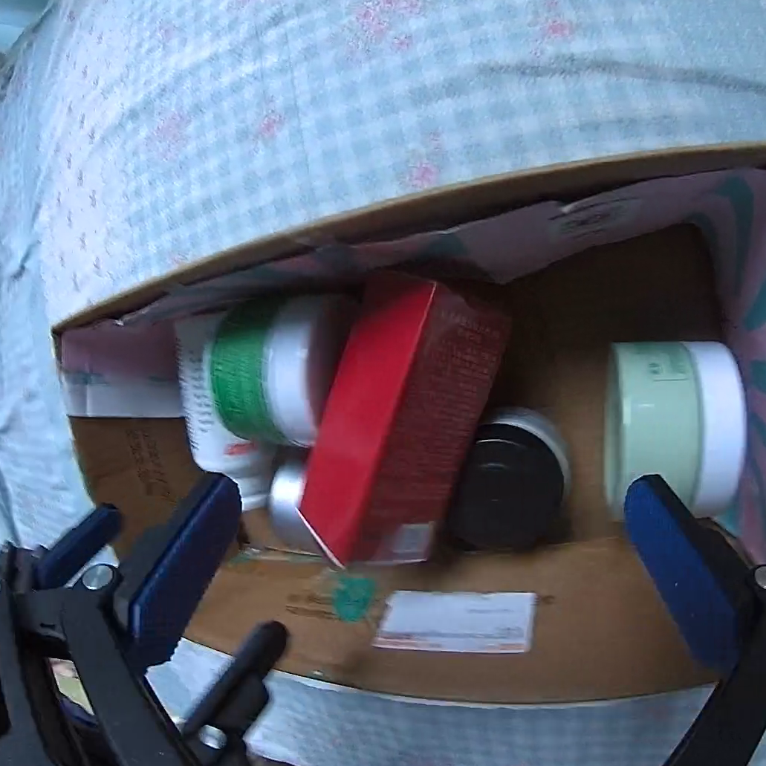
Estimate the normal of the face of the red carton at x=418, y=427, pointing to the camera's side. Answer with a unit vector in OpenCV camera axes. (0.52, 0.28, -0.81)
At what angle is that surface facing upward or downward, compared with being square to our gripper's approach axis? 1° down.
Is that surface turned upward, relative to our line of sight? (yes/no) No.
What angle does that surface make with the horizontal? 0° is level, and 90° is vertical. 55°.
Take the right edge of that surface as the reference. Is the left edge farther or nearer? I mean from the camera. Nearer.
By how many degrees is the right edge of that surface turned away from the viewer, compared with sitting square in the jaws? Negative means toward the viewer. 37
